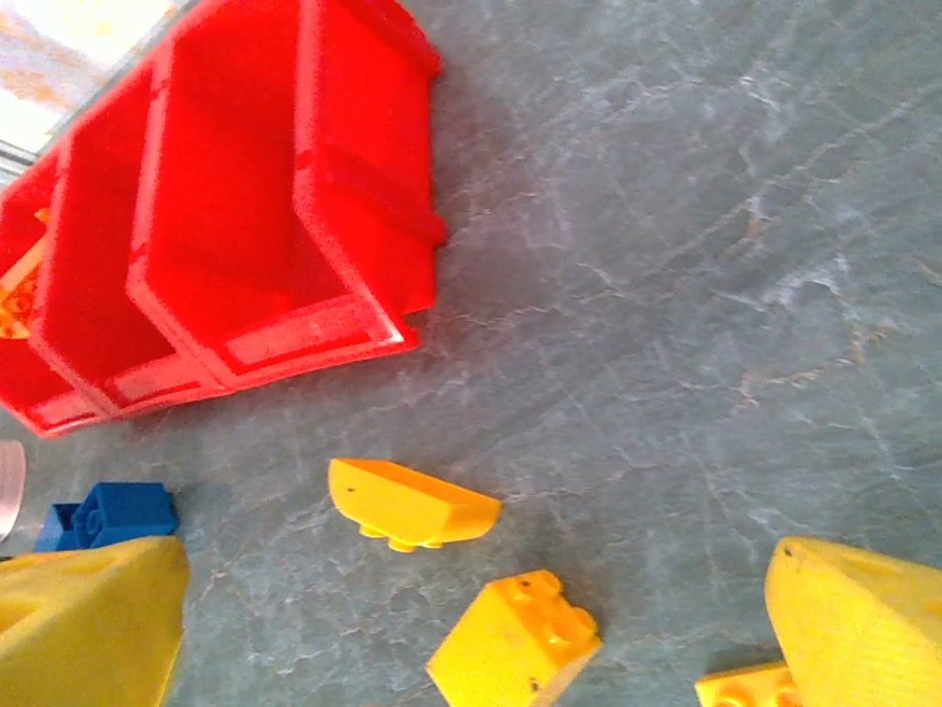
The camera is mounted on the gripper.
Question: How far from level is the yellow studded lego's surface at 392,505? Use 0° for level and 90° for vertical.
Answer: 2 degrees

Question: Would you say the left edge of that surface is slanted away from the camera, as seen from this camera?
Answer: Yes

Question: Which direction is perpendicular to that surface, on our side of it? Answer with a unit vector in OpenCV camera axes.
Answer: x=-0.58, y=-0.21, z=-0.79

